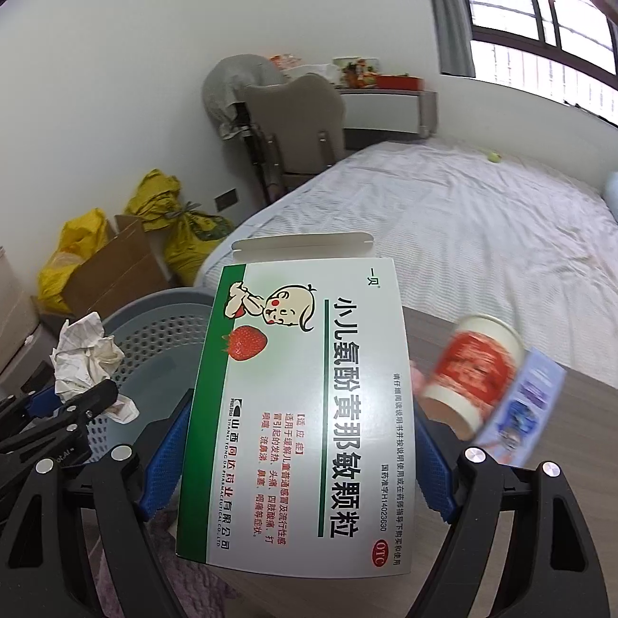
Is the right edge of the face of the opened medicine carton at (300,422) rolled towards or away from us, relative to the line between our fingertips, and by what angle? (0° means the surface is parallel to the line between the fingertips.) Towards by 7 degrees
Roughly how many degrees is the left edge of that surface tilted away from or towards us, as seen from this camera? Away by 6 degrees
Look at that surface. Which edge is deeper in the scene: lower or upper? Upper
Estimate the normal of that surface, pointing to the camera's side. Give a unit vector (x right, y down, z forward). [-0.09, -0.56, -0.82]
